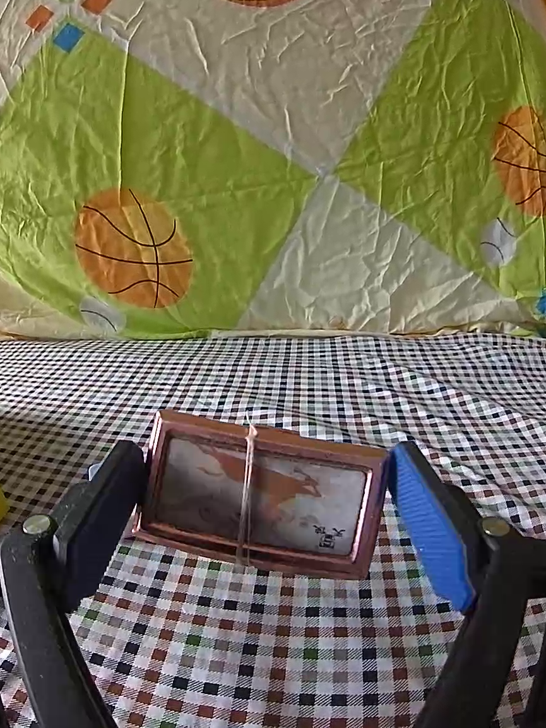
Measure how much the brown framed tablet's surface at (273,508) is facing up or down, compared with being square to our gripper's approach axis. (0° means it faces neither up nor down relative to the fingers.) 33 deg up
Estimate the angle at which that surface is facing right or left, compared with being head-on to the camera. 0 deg
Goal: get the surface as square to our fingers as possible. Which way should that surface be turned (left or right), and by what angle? turn it 1 deg right
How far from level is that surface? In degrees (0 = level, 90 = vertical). 51 deg
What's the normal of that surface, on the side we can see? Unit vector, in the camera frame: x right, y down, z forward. (0.01, -0.26, -0.97)
